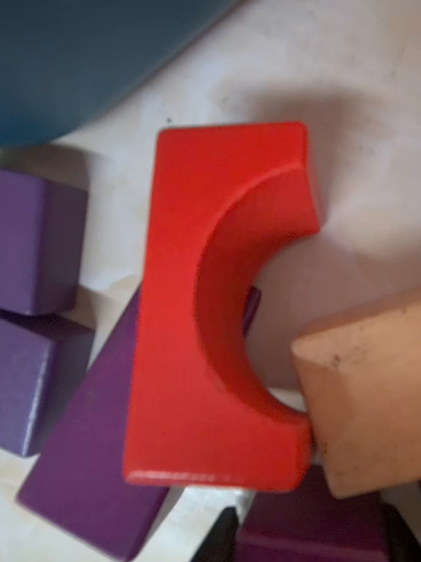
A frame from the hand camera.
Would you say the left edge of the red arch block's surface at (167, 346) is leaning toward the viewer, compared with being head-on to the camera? no
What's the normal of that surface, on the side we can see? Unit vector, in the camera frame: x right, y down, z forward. (-0.36, -0.25, -0.90)
